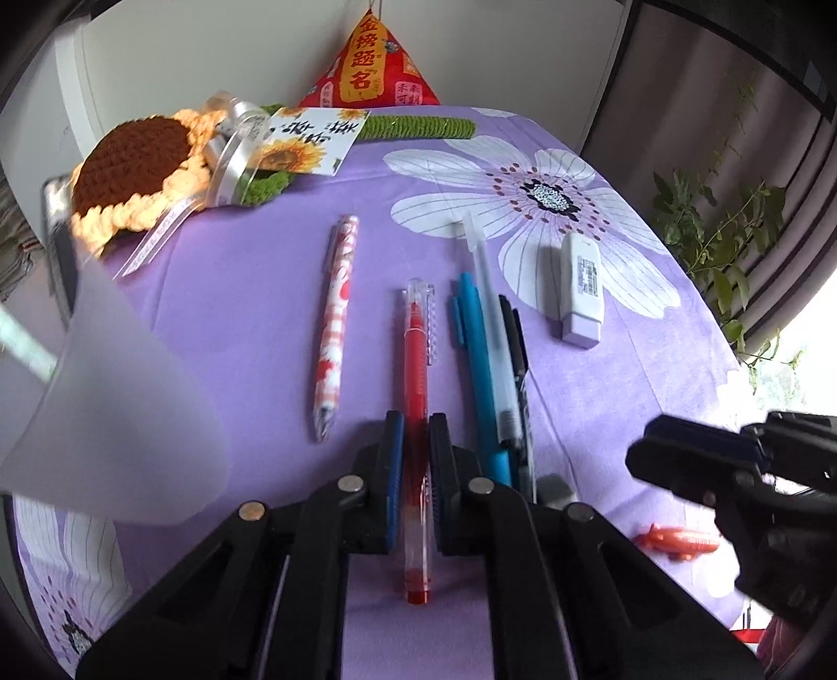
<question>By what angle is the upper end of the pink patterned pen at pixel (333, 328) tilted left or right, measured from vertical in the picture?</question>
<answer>6 deg right</answer>
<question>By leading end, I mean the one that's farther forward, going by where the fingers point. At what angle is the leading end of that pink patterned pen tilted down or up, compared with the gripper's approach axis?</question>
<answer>44 deg up</answer>
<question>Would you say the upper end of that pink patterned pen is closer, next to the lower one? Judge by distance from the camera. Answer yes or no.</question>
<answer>no</answer>
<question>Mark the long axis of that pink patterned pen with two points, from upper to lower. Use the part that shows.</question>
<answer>(349, 215) and (324, 442)</answer>
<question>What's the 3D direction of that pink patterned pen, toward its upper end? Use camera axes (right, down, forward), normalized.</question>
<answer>(-0.05, -0.86, 0.51)</answer>
